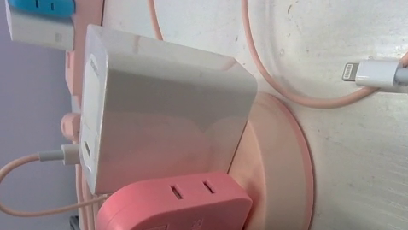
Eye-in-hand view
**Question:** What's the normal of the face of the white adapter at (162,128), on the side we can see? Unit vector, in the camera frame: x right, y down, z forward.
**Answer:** (0.40, 0.47, -0.79)

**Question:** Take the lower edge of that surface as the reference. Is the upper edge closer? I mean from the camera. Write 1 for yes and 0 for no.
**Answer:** 1

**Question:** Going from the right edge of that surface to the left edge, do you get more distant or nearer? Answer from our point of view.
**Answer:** nearer

